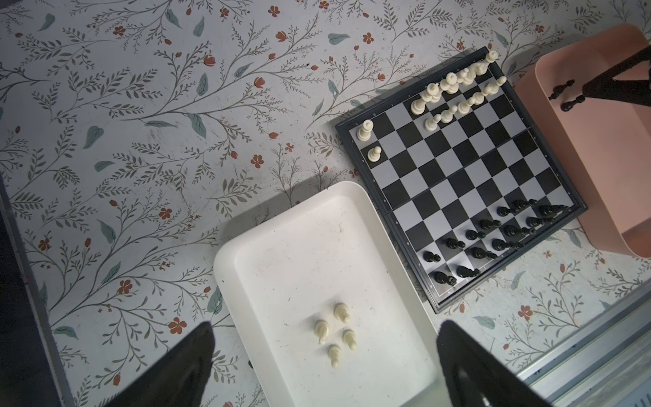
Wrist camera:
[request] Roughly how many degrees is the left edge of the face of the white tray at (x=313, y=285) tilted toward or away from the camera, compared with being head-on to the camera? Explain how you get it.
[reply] Normal (right, down, forward): (0.06, -0.14, -0.99)
Result: 1° toward
